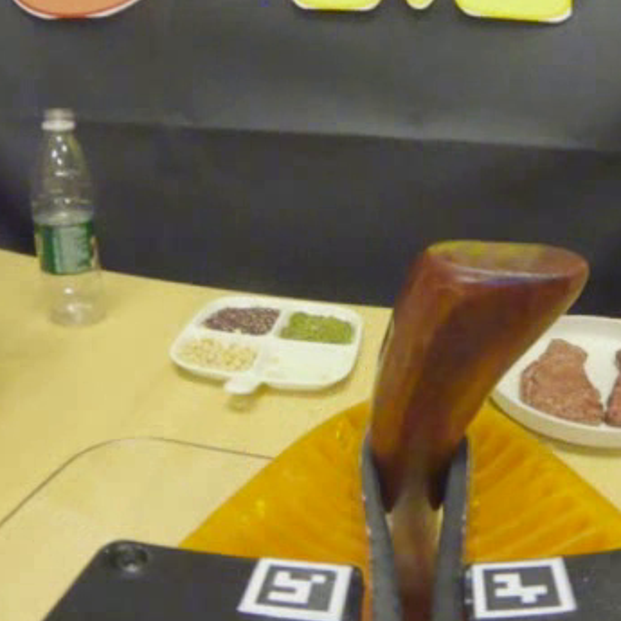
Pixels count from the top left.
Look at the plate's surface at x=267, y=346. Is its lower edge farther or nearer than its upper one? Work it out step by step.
Normal (right, down, forward): (0.01, -0.89, -0.45)
Result: Nearer.
